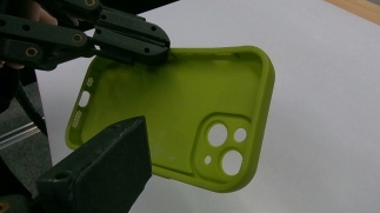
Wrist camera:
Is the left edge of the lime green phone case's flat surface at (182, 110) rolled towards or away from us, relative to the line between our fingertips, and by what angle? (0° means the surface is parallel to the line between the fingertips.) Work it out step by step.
Normal (right, down, forward): (-0.61, -0.27, -0.75)
Line between the fingertips: (0.98, 0.00, -0.22)
Result: 26° away
